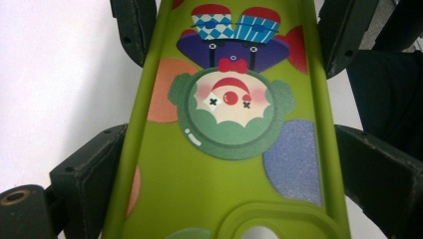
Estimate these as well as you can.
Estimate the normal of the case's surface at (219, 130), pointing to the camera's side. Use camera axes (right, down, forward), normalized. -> (-0.01, -0.38, -0.93)
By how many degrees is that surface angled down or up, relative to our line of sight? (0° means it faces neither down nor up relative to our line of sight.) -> 19° up
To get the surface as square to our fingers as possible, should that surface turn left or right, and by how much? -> turn it 1° right
